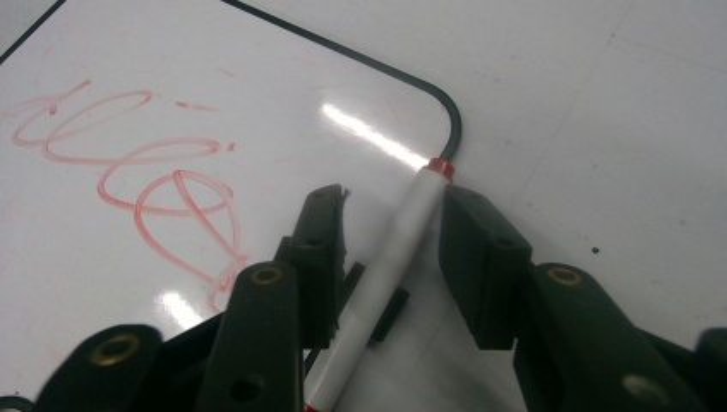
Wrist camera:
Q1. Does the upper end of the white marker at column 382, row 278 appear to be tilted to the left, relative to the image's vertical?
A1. no

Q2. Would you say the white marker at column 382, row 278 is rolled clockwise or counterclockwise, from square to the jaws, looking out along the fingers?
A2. clockwise

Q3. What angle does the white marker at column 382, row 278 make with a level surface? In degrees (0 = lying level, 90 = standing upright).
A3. 2°

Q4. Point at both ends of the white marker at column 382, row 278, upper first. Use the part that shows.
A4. column 444, row 161 and column 313, row 408

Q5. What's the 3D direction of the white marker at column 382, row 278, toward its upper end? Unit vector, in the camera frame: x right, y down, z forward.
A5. (0.48, -0.84, 0.25)

